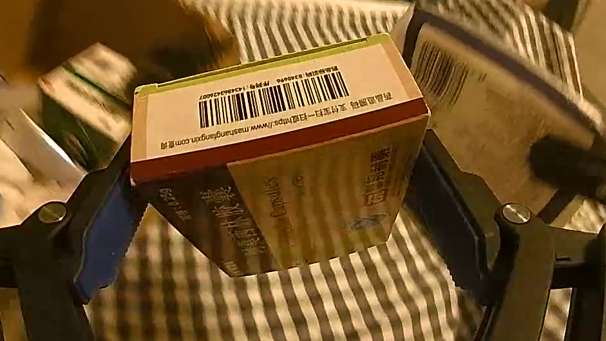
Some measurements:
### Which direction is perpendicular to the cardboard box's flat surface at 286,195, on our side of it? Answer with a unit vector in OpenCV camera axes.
[0.21, 0.84, -0.50]

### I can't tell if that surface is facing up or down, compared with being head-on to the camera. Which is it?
Down.

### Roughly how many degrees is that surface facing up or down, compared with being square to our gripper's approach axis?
23 degrees down.

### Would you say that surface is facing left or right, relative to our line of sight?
Right.

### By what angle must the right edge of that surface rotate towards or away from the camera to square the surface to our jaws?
Turn it 10 degrees towards the camera.

